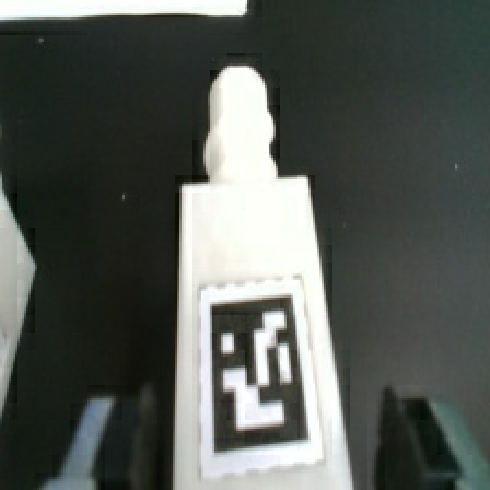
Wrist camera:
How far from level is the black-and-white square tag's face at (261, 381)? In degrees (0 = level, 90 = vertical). 1 degree
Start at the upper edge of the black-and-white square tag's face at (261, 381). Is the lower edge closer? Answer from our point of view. yes
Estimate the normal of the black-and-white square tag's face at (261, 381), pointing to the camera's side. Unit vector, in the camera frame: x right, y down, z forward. (0.01, -0.60, -0.80)
